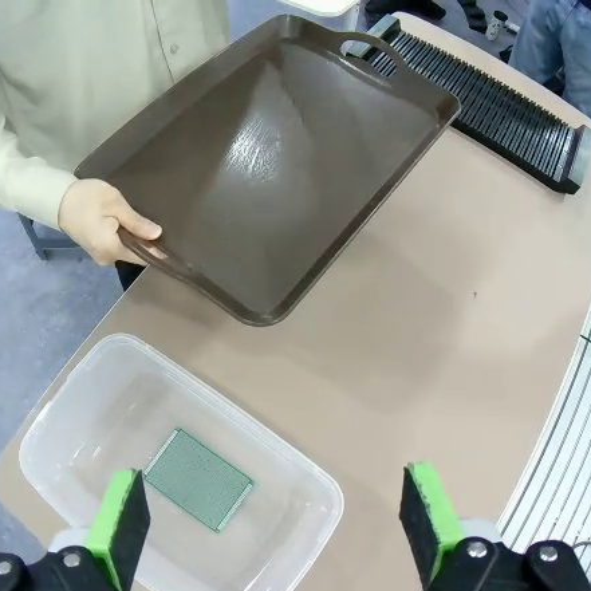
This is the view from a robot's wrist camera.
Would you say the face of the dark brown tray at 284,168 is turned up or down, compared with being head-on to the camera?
up
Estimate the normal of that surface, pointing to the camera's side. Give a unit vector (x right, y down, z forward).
x=0.06, y=-0.39, z=-0.92
